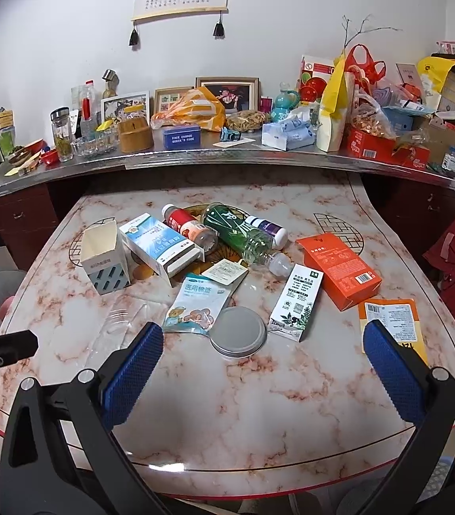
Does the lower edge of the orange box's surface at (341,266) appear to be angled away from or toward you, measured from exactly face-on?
toward
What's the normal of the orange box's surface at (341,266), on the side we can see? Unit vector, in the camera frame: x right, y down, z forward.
x=-0.09, y=-0.75, z=-0.65
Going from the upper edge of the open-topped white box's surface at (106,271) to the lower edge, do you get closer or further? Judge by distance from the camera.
further
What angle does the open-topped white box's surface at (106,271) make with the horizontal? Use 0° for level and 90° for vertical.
89 degrees
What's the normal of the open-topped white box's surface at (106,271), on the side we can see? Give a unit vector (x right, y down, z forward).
x=0.41, y=0.61, z=-0.68
